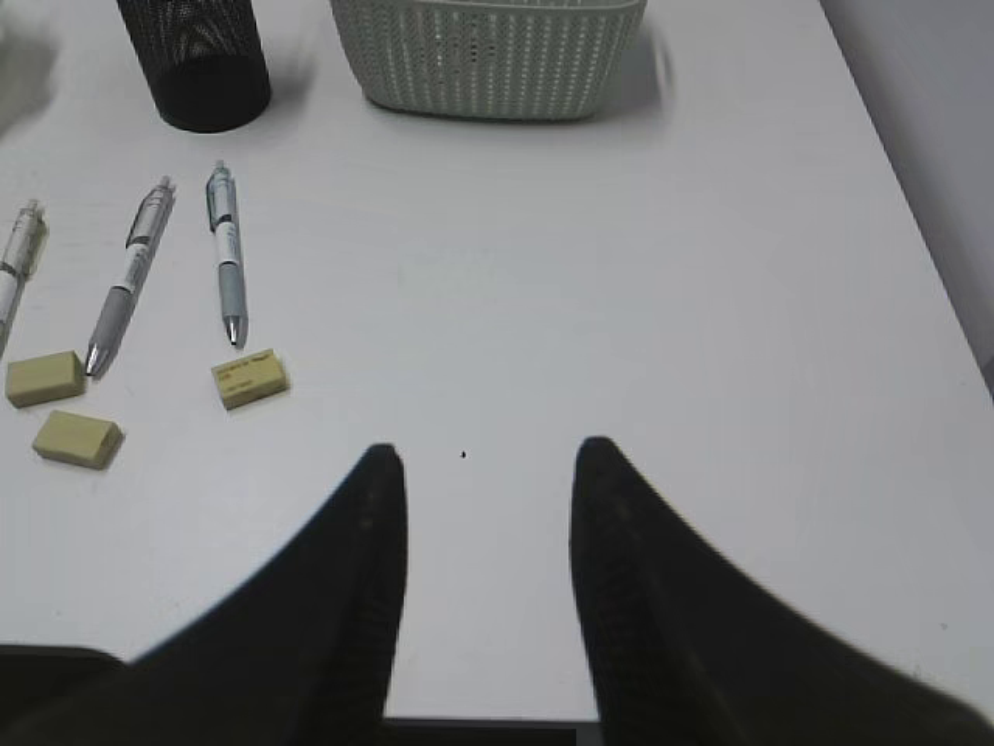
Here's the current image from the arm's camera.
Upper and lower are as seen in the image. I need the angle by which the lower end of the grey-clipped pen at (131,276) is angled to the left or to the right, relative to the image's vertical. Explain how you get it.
Ends: lower (92,376); upper (168,177)
Result: left by 21°
